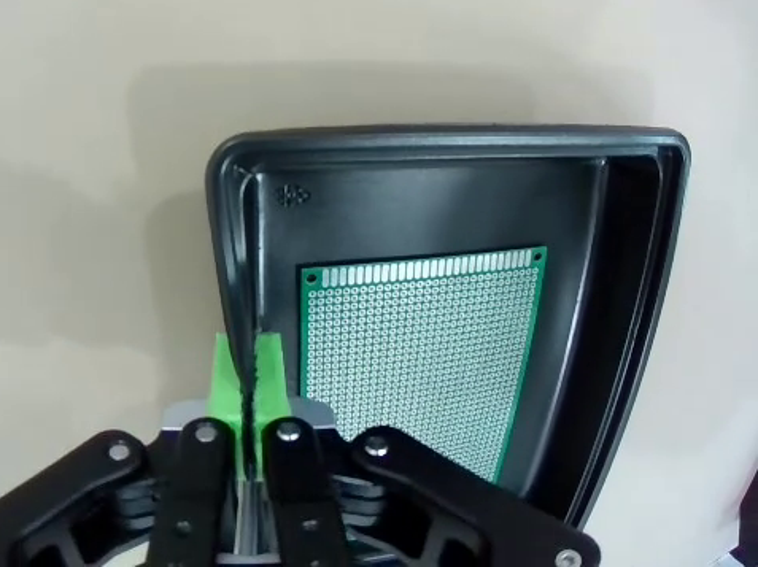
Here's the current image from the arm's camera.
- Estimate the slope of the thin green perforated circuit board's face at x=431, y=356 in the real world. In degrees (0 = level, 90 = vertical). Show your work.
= Normal (right, down, forward): (0.30, 0.42, -0.86)
Up: (0.30, 0.42, -0.86)
Result: 0°
